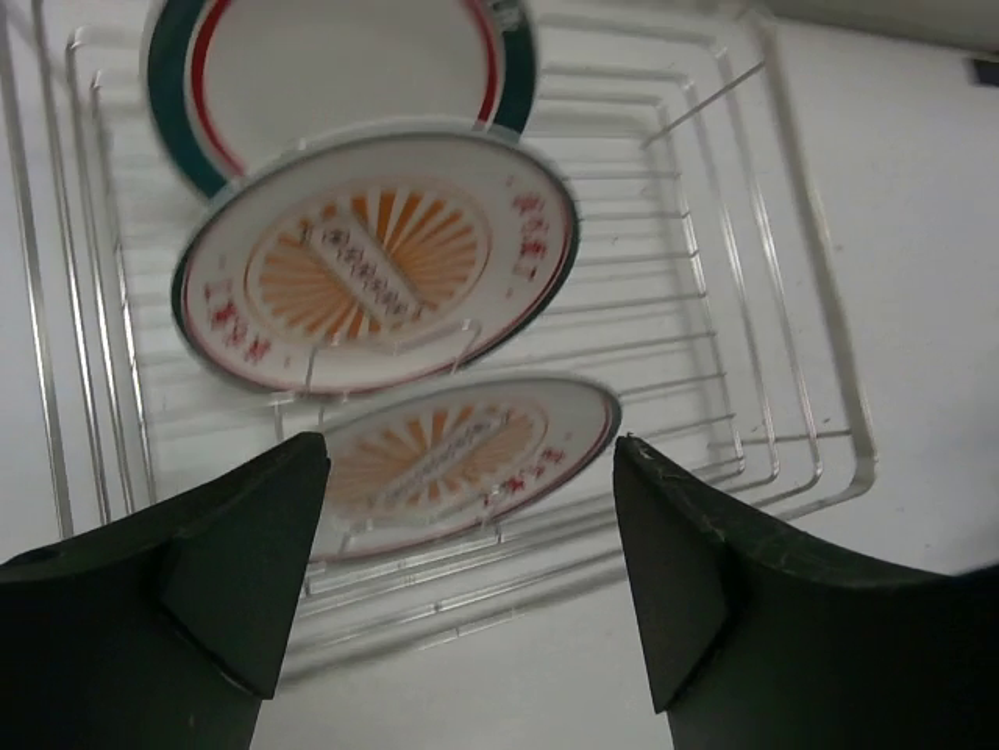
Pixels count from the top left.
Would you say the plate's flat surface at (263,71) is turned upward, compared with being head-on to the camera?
nope
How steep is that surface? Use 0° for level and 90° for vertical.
67 degrees
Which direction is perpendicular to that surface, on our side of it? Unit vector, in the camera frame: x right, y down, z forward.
(0.32, 0.84, -0.44)
